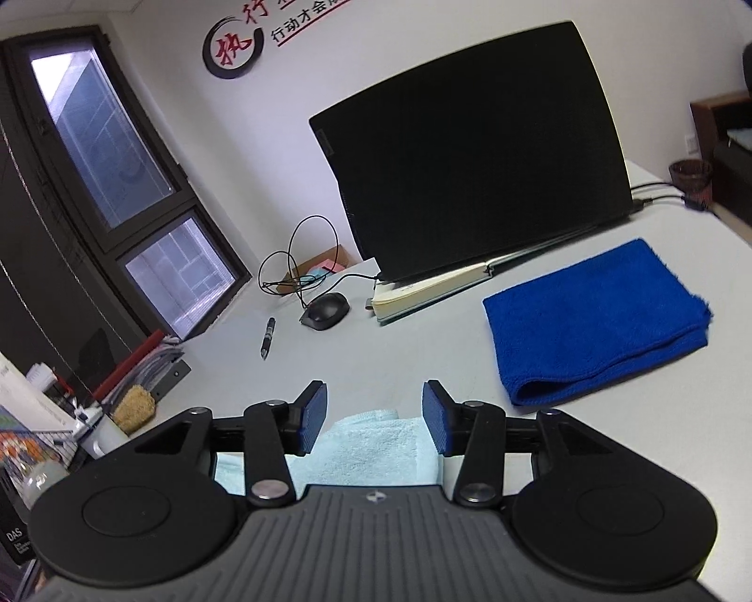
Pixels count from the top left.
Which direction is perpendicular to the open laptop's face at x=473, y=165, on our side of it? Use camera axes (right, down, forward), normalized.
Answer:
[-0.23, 0.51, -0.83]
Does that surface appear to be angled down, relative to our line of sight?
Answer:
yes
